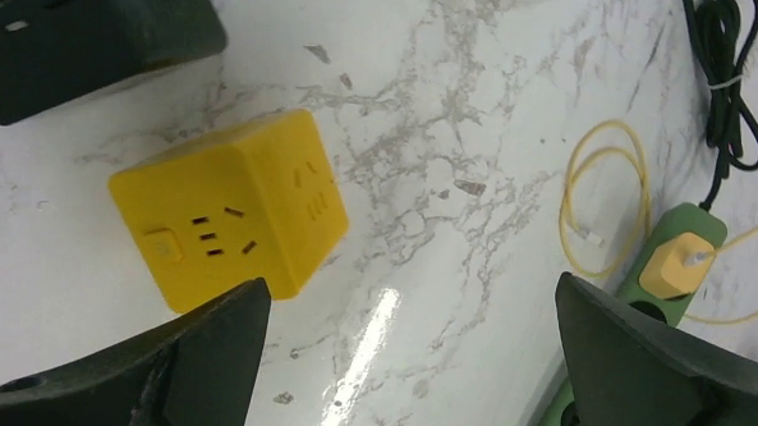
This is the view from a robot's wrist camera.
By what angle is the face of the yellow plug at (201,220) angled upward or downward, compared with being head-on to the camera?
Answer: down by 24 degrees
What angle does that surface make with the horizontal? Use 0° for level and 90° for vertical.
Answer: 40 degrees
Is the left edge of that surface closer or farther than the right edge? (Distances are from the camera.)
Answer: farther
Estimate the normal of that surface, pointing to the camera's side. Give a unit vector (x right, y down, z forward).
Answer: (-0.15, 0.35, -0.92)
